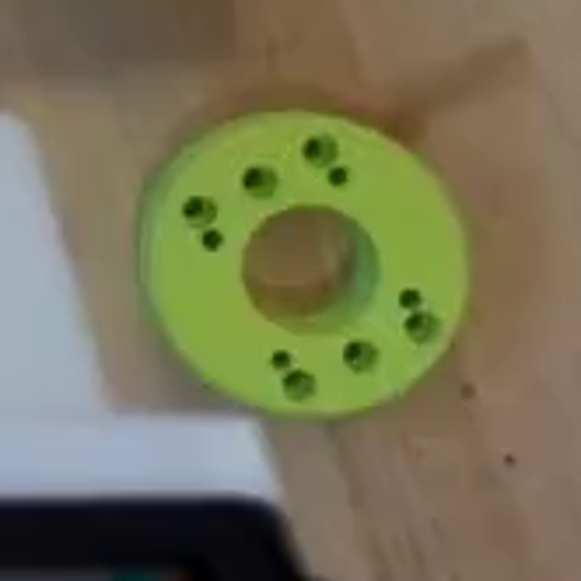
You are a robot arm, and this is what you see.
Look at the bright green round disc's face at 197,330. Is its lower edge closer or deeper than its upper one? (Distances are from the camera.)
Deeper.
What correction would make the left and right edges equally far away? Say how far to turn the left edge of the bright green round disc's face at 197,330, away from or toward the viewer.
Turn it away from the viewer by 14°.
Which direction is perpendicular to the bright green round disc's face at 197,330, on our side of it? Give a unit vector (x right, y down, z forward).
x=0.30, y=0.23, z=-0.92
